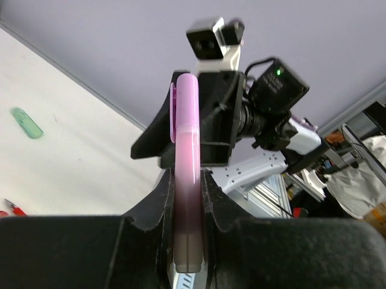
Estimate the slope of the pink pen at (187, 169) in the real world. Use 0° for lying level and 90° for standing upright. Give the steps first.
Ends: lower (190, 272); upper (183, 73)
Axis, upper to lower (right, down, forward): [0.04, 0.91, -0.42]
Up: [0.60, -0.62, -0.50]
Result: 19°.

